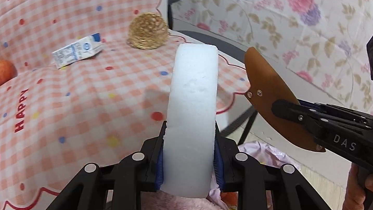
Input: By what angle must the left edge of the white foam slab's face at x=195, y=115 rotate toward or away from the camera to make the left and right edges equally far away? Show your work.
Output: Normal (right, down, forward): [0.00, -0.23, -0.97]
Result: Turn it 3 degrees away from the camera
